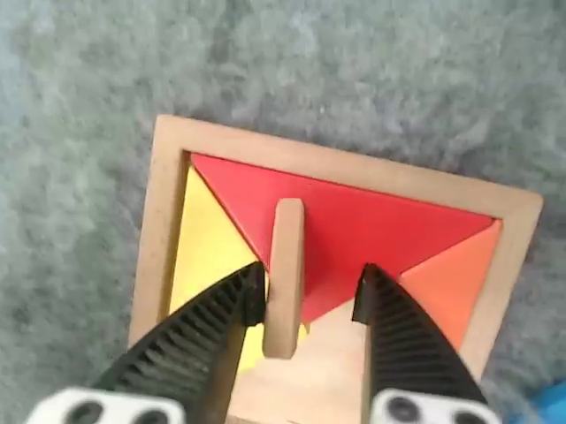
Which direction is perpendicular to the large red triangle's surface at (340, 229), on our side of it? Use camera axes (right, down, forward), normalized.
[-0.12, 0.24, -0.96]
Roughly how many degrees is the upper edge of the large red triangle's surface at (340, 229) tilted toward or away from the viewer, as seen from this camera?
16° toward
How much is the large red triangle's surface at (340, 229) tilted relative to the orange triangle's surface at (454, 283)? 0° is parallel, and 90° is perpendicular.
1°
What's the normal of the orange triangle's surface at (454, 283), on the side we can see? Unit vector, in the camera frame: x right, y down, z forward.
[-0.12, 0.22, -0.97]
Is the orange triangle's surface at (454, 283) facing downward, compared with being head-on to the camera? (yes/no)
yes
